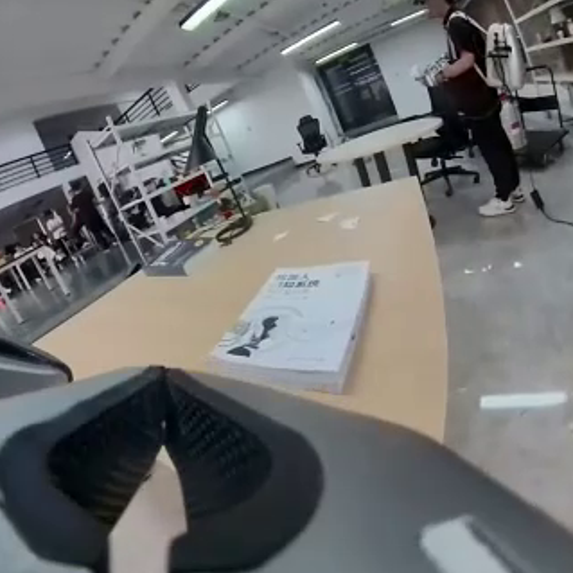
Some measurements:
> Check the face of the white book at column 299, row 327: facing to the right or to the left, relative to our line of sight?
Left.
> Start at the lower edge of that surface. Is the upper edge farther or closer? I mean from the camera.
Farther.
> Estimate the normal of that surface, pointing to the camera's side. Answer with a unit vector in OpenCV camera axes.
(-0.28, -0.82, -0.50)
